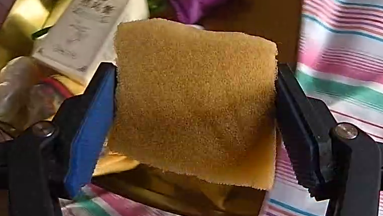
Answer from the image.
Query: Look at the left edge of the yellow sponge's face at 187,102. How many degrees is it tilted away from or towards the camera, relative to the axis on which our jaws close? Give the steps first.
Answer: Normal (right, down, forward): [-0.10, 0.03, -0.99]
Line between the fingertips: [1.00, 0.00, 0.00]
Result: 6 deg away
